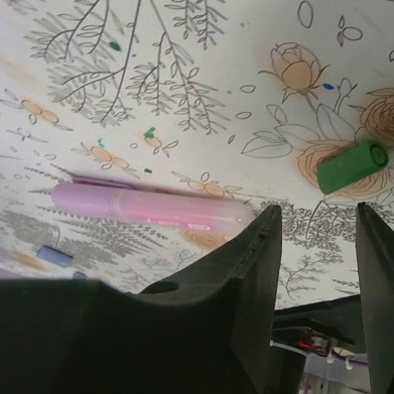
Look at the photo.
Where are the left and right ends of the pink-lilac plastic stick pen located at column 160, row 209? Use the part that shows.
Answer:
column 51, row 195 and column 252, row 221
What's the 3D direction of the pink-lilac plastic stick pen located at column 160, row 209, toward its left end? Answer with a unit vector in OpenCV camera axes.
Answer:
[-0.90, -0.12, 0.42]
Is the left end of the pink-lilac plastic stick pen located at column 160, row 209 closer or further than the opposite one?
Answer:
further
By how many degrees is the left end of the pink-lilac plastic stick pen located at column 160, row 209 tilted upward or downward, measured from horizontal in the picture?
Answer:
7° upward
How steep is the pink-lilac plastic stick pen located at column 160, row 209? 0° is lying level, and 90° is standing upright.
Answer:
3°
